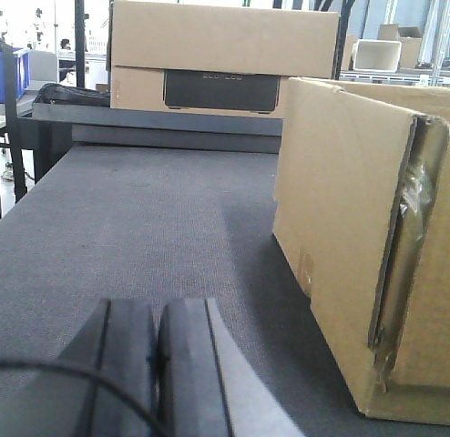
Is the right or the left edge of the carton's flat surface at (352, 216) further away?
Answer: Left.
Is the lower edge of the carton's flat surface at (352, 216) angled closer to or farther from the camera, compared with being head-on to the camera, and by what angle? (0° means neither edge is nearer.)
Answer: Closer by 1 degree.
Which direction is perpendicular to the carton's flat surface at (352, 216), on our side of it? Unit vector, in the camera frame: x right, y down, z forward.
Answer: x=-1.00, y=-0.01, z=-0.09
